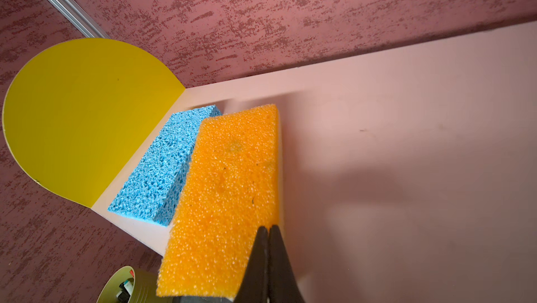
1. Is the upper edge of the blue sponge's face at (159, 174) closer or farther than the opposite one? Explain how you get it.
Normal (right, down, forward): (-0.41, -0.55, -0.73)
Result: Farther
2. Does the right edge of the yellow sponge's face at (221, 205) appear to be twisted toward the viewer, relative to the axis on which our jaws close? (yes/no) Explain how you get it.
Normal (right, down, forward): (-0.23, -0.59, -0.77)
Line between the fingertips: (1.00, -0.01, 0.03)
Result: Yes
